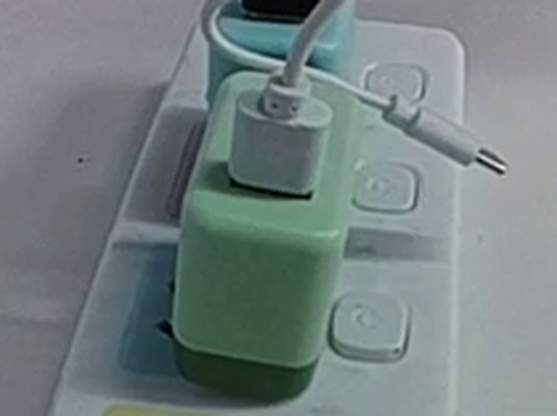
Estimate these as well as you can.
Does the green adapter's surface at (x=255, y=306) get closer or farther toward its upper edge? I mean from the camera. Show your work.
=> Normal (right, down, forward): x=-0.13, y=0.68, z=-0.72
Result: closer
